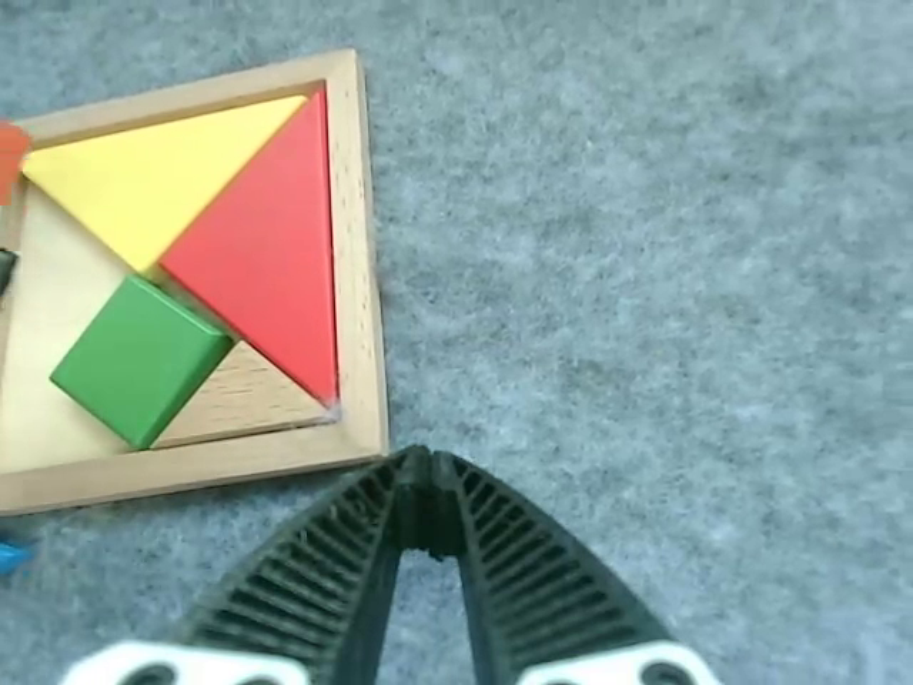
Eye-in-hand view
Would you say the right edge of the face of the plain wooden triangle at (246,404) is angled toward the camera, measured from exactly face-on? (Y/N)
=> Y
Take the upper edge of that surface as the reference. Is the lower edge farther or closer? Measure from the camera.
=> closer
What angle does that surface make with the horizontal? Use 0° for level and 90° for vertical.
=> 2°
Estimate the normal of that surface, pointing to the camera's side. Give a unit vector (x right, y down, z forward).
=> (-0.20, -0.28, -0.94)
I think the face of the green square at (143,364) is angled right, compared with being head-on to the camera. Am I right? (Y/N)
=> N
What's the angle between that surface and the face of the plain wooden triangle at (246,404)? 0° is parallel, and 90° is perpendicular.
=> 1°
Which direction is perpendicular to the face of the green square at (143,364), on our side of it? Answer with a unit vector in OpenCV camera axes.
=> (-0.20, -0.29, -0.93)
